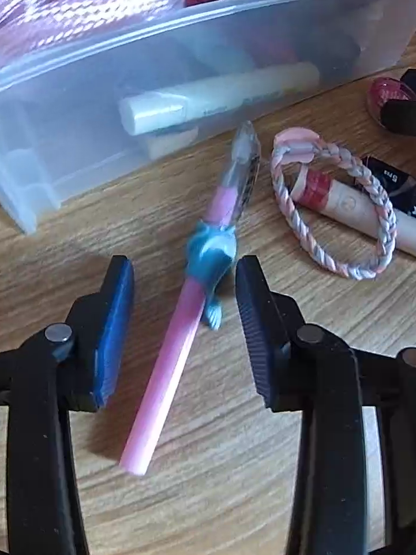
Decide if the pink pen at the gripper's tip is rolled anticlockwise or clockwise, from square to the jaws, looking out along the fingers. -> Clockwise
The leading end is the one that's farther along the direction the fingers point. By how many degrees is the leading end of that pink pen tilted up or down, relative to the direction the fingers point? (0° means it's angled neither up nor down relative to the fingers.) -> 43 deg up
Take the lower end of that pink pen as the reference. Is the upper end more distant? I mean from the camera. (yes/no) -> Yes
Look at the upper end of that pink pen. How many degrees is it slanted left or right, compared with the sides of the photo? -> 20 deg right
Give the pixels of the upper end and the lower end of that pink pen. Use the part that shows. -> x=254, y=123 and x=128, y=474
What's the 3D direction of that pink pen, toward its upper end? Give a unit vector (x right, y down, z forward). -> [0.31, -0.91, 0.28]
